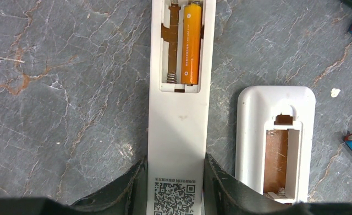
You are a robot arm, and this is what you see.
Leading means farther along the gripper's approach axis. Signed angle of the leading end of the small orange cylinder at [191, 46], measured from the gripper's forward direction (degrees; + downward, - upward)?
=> -48
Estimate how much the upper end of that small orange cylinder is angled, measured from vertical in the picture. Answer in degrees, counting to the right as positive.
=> 3
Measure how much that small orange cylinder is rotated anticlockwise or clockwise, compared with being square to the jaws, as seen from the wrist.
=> 4° clockwise
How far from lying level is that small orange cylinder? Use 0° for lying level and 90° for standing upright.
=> 1°
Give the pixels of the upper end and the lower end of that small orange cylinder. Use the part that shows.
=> [193, 4] and [189, 84]
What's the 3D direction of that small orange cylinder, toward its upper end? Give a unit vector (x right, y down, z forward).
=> (0.05, -1.00, -0.02)
